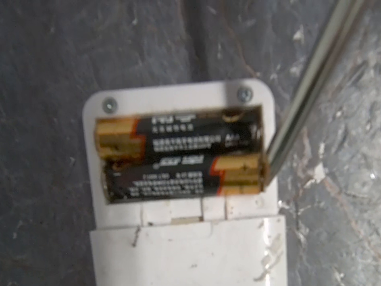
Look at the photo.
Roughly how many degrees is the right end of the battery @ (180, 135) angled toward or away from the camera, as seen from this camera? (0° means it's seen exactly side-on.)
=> 3° toward the camera.
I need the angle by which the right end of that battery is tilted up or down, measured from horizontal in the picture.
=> 3° up.
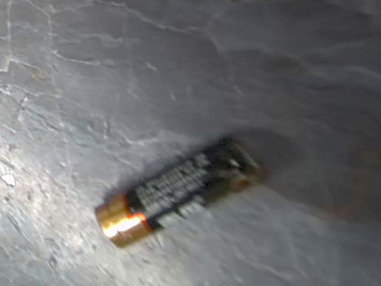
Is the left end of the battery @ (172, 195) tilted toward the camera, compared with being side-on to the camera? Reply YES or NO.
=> NO
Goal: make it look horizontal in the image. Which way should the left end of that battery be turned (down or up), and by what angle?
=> Turn it 28° up.
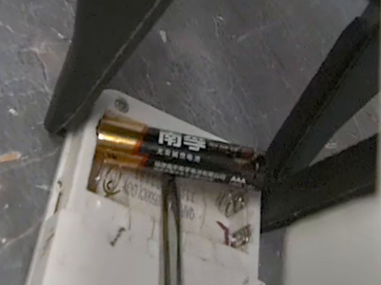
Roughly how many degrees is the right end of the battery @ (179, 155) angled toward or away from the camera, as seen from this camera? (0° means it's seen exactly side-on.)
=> 22° away from the camera.
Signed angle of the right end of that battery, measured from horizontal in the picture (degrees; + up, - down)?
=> -12
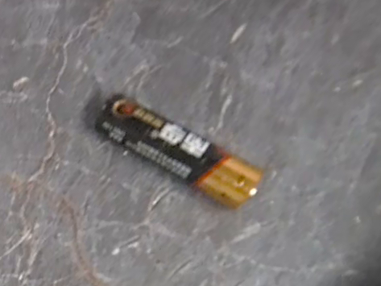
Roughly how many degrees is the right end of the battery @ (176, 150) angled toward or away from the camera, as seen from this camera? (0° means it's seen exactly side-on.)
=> 2° toward the camera.
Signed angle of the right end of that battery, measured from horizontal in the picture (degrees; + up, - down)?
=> -30
